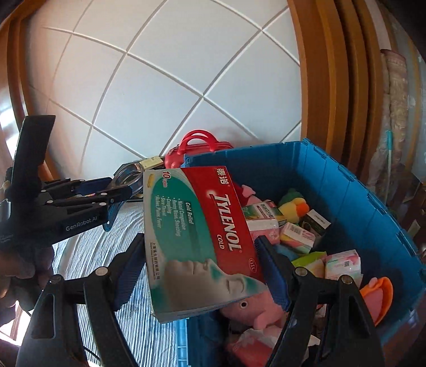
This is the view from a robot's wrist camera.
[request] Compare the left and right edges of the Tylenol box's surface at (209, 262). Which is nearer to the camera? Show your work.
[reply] Normal (right, down, forward): [0.19, -0.66, -0.73]
Result: Left.
